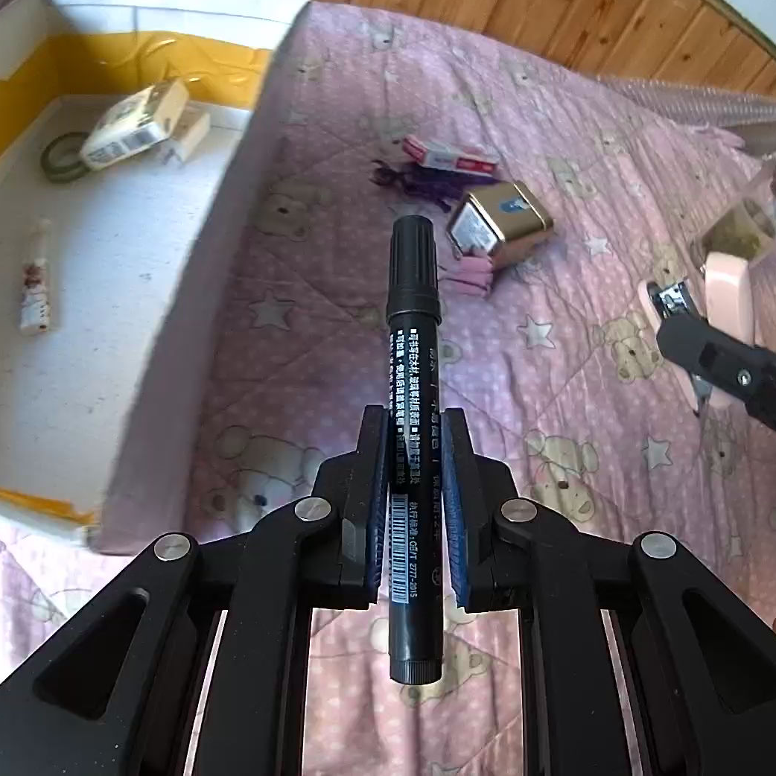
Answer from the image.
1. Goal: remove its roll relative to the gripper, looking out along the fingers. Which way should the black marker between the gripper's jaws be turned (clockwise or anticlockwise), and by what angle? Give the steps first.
Ends: upper (412, 215); lower (417, 684)
Axis, lower to upper (right, down, forward): x=0.01, y=-0.97, z=0.23
Fingers: x=0.03, y=-0.44, z=0.90
Result: turn it 1° clockwise
